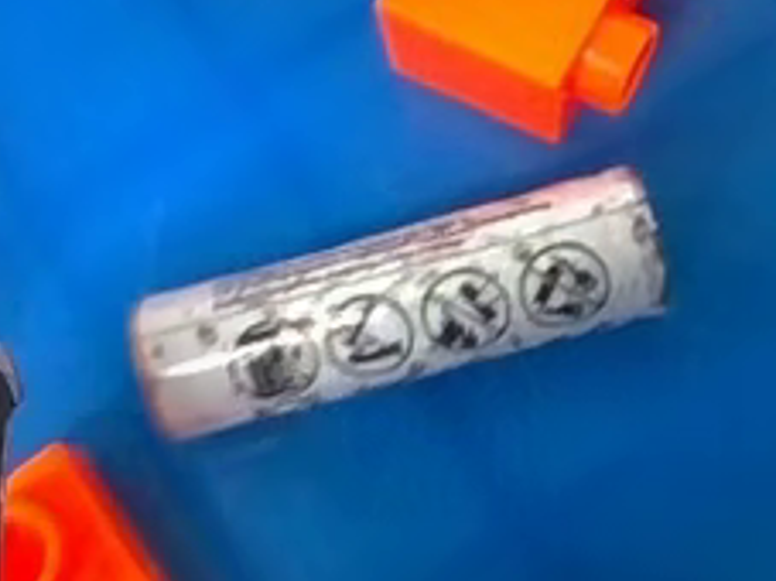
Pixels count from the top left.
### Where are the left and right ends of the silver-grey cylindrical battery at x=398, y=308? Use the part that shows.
x=140, y=383 and x=660, y=232

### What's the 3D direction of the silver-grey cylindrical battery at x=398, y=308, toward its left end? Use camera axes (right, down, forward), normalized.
(-0.96, 0.28, 0.05)

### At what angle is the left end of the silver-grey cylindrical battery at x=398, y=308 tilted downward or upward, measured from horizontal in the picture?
downward by 16°

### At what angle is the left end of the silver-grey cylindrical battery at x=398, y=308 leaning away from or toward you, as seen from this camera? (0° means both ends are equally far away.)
away from me by 3°

